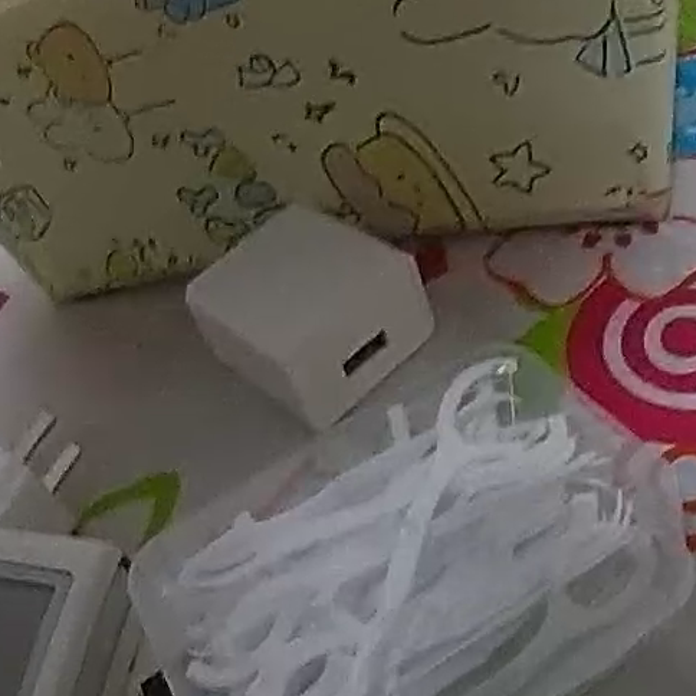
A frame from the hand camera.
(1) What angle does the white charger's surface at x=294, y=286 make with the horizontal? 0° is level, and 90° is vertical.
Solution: 1 degree
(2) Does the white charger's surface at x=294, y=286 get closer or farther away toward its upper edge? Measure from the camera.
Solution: farther away
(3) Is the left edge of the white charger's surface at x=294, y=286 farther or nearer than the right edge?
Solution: farther
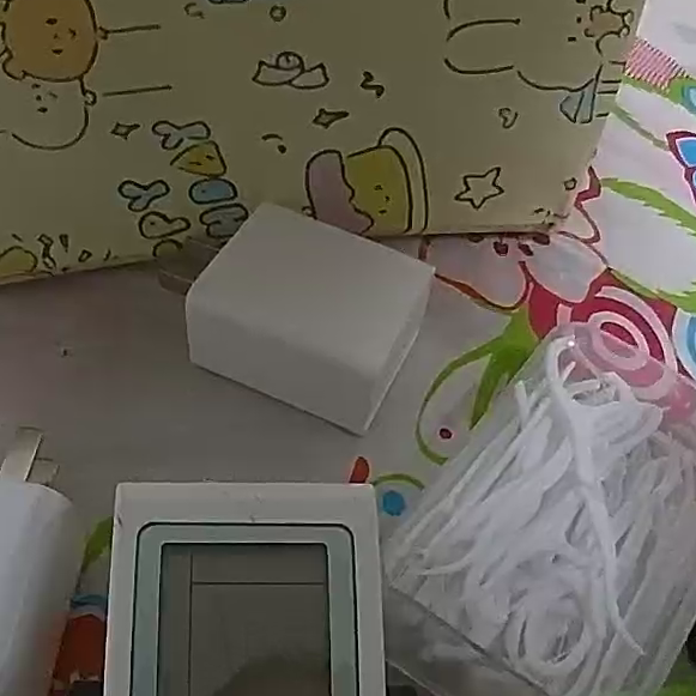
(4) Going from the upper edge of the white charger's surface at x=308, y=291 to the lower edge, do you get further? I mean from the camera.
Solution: nope
